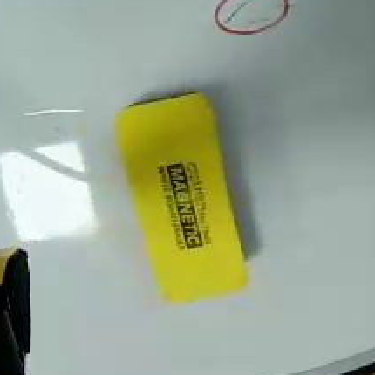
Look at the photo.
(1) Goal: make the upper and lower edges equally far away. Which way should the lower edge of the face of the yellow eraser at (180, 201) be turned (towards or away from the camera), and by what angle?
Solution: Turn it 16 deg towards the camera.
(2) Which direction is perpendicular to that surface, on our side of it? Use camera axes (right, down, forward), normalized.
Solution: (-0.02, 0.24, -0.97)
